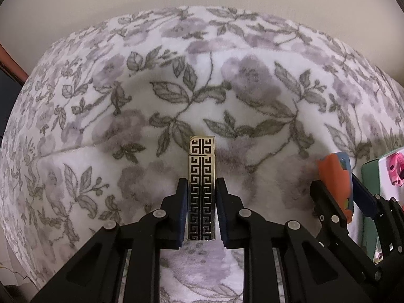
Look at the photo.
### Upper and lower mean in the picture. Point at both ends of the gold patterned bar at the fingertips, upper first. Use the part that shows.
(x=203, y=136) and (x=200, y=240)

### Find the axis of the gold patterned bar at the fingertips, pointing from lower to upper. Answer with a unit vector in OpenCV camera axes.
(0.03, -0.96, 0.28)

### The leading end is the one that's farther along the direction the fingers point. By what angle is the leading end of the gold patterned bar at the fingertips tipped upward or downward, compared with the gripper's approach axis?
55 degrees upward

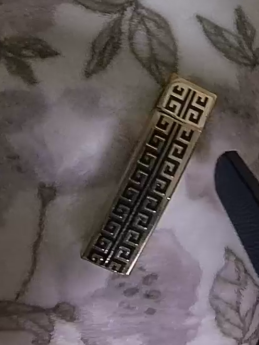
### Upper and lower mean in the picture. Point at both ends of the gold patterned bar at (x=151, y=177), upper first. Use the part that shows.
(x=194, y=82) and (x=104, y=268)

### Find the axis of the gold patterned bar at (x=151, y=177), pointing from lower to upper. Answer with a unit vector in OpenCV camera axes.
(0.43, -0.90, -0.05)

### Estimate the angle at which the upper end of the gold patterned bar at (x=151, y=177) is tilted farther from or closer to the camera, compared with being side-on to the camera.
2 degrees closer to the camera

